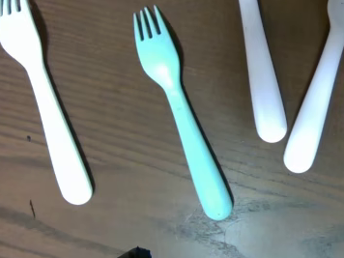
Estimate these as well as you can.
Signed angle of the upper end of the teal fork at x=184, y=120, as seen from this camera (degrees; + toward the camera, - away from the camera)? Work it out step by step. Ends: upper x=140, y=9; lower x=223, y=218
Axis, lower to upper (right, down, forward): (-0.36, -0.93, 0.01)
Result: -1
